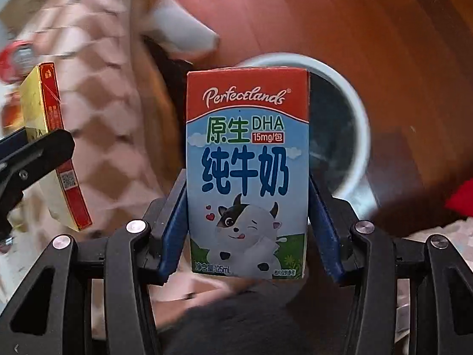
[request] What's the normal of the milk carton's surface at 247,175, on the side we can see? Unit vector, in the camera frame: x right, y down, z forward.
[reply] x=-0.17, y=0.15, z=-0.97
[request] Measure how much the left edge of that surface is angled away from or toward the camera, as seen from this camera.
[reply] Away from the camera by 8°.
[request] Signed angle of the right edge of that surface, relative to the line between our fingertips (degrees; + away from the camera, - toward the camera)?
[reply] -7
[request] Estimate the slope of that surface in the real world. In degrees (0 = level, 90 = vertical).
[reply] 13°.
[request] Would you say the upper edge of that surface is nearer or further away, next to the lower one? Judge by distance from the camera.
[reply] Nearer.
